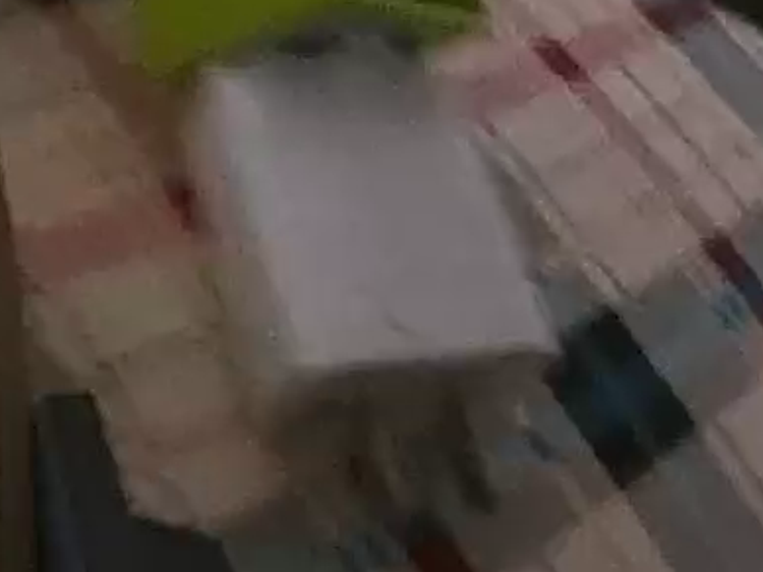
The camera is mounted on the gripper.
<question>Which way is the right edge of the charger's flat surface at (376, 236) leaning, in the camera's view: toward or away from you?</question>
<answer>Away</answer>
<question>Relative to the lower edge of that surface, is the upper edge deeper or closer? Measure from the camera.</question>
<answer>Deeper</answer>
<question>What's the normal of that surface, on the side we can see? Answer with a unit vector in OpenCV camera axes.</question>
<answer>(0.36, -0.52, -0.78)</answer>
